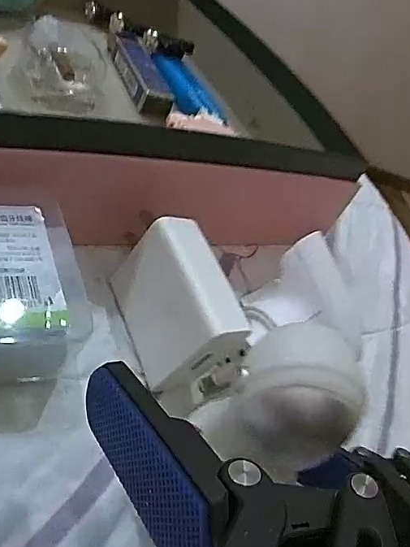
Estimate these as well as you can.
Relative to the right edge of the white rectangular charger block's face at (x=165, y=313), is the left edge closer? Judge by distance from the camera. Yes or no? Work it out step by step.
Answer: Normal (right, down, forward): x=-0.65, y=-0.01, z=-0.76
Result: No.
